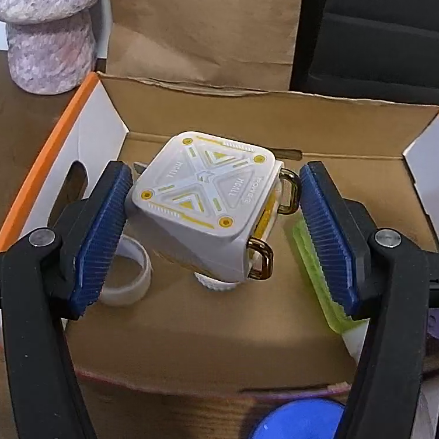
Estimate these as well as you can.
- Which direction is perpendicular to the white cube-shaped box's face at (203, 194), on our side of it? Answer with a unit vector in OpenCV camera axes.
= (-0.04, -0.44, -0.90)
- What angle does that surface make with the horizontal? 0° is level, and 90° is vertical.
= 12°
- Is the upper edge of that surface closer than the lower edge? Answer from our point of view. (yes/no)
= no
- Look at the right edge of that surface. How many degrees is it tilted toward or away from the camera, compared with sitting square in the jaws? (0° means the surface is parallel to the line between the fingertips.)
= 4° toward
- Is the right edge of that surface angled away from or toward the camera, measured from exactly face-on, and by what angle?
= 5° toward
